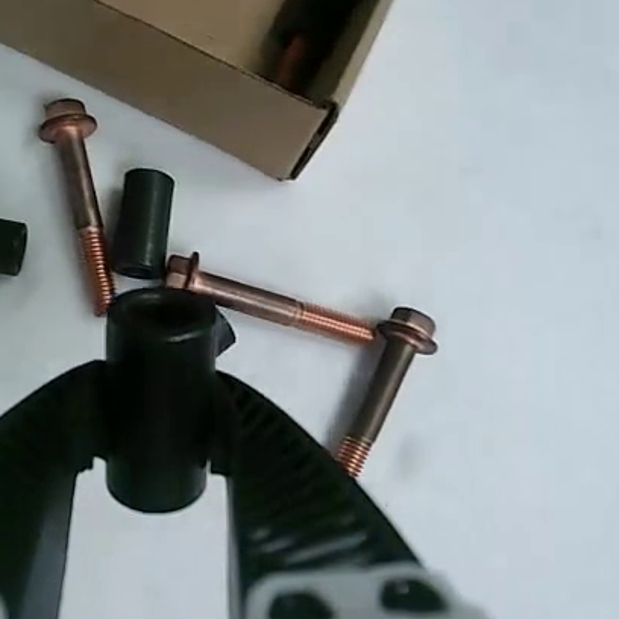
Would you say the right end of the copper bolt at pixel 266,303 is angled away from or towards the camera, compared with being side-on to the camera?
away
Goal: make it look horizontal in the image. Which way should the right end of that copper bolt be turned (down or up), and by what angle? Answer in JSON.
{"turn": "up", "degrees": 18}
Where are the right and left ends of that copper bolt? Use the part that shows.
373,338 and 165,271
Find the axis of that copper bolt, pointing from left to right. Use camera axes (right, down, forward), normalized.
(0.90, 0.29, 0.32)
